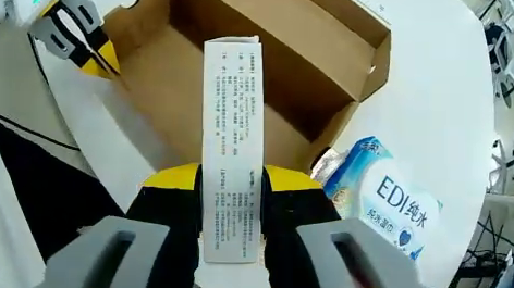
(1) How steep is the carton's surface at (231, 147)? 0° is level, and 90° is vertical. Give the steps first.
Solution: Normal (right, down, forward): x=0.13, y=0.11, z=-0.98
Up: x=0.16, y=-0.22, z=-0.96
Result: 19 deg
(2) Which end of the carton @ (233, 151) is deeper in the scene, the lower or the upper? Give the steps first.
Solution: Ends: lower (232, 264); upper (231, 36)
Axis, upper to lower (right, down, forward): x=0.01, y=0.99, z=0.12
Result: Lower
